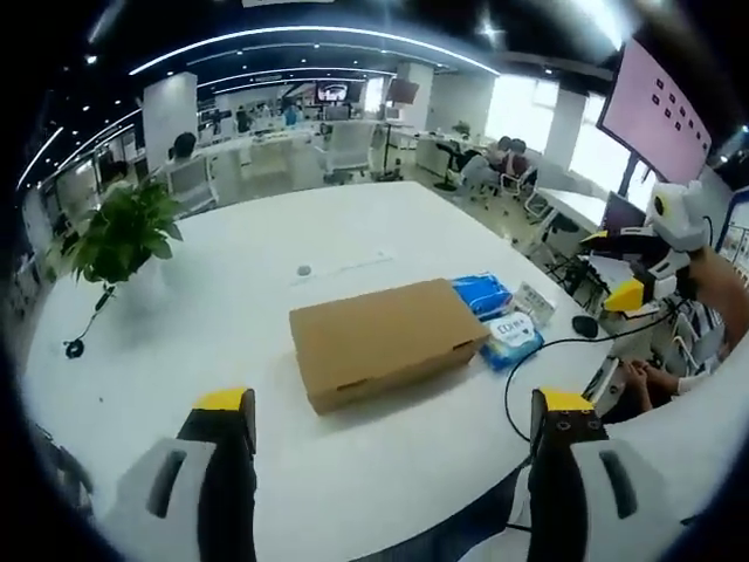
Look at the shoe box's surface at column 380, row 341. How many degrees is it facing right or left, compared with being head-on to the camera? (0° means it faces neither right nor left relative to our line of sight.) Right by 5 degrees
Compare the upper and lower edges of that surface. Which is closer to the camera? Lower
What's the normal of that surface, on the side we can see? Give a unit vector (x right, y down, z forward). x=0.06, y=-0.74, z=-0.67
